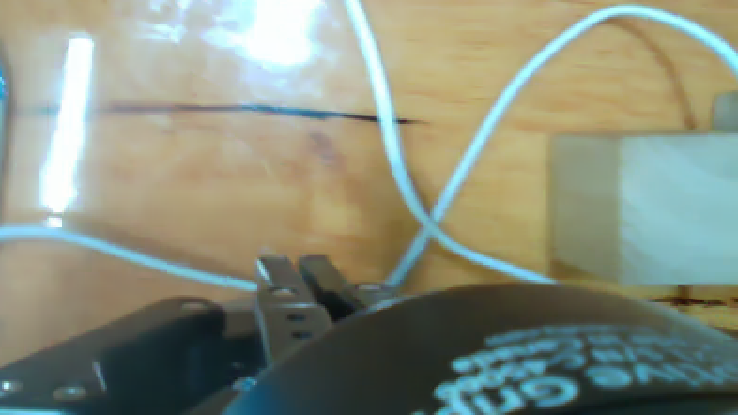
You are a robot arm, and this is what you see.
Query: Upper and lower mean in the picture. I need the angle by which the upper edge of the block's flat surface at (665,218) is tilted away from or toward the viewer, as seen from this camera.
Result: Toward by 7°.
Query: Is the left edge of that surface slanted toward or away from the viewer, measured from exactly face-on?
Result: Toward.
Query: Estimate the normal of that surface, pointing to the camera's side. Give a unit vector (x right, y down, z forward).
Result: x=0.21, y=0.10, z=-0.97
